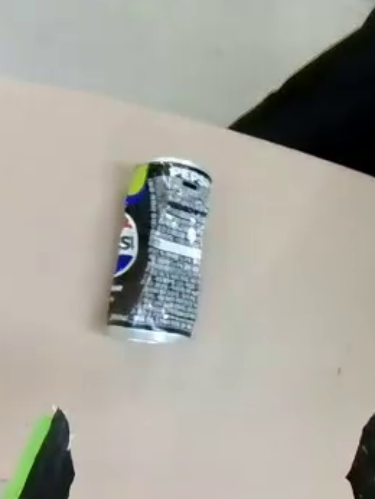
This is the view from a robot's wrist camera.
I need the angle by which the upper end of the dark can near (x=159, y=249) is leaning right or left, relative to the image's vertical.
7 degrees right
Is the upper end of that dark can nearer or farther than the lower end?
farther
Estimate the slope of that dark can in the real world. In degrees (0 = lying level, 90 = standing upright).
1 degree
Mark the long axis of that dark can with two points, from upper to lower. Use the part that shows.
(x=171, y=157) and (x=148, y=341)
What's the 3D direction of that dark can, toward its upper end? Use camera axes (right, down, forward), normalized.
(0.11, -0.98, 0.16)
